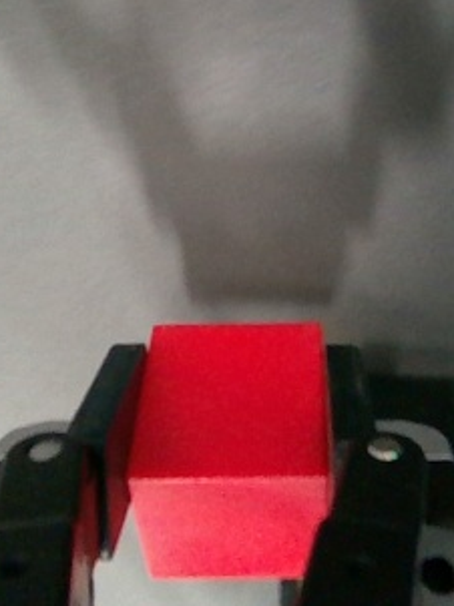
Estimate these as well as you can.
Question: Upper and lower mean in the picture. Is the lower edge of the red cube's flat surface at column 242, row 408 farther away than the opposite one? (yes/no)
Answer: no

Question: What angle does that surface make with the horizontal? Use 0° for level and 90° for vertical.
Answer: 88°

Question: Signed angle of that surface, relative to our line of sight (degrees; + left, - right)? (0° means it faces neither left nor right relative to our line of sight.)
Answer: 2

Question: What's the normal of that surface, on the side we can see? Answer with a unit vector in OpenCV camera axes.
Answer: (-0.04, -0.69, -0.73)

